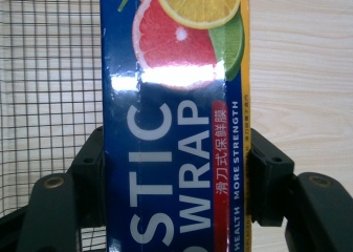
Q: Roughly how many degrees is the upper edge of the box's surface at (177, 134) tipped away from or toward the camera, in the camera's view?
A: 2 degrees toward
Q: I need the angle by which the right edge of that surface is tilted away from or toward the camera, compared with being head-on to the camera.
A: 5 degrees away
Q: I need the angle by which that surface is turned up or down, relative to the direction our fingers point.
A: 17 degrees up
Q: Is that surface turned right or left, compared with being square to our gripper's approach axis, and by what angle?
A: 1 degree left
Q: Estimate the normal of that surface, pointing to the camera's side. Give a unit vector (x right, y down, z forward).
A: (0.09, 0.00, -1.00)
